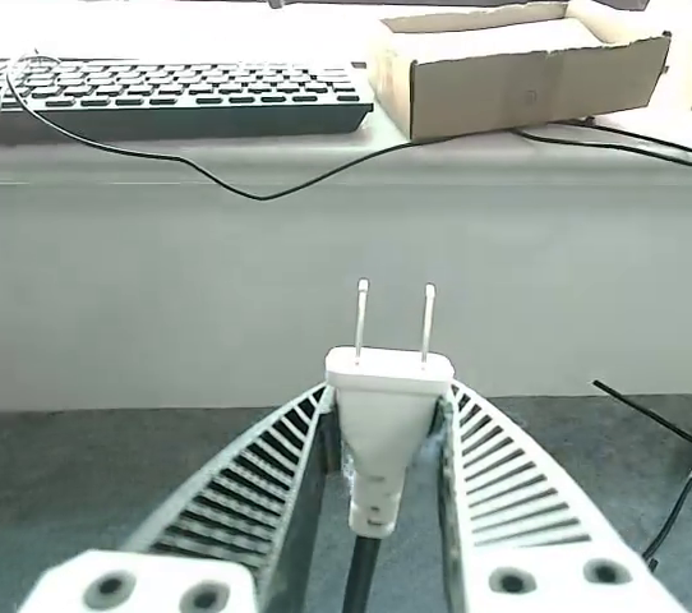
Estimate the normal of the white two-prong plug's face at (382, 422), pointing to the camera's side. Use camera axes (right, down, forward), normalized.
(-0.20, 0.33, -0.92)

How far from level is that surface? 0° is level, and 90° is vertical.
73 degrees

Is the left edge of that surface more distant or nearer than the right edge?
more distant

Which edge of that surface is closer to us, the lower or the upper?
the upper edge

